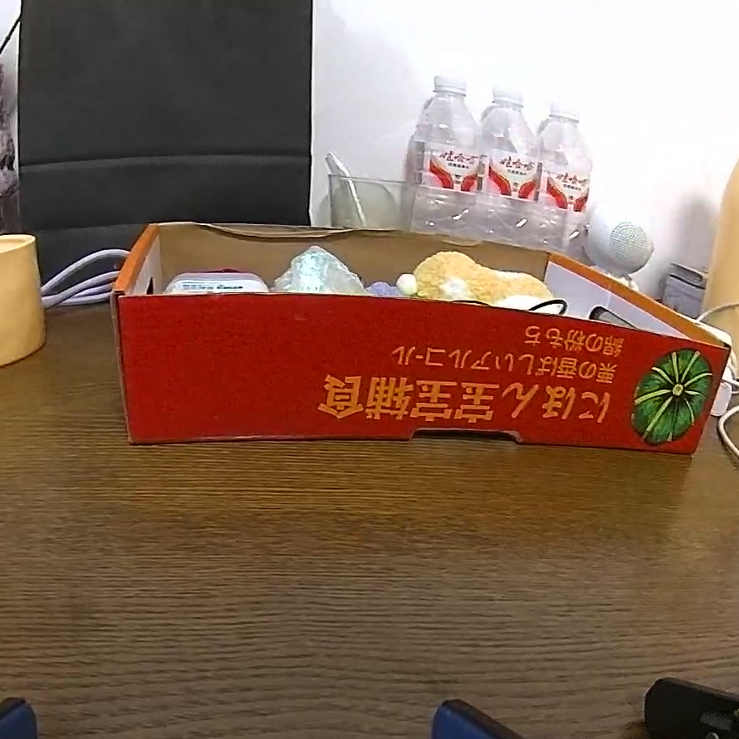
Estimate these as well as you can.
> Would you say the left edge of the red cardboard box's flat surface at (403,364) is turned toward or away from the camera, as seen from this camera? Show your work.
Normal (right, down, forward): [0.23, 0.42, -0.88]
Result: toward
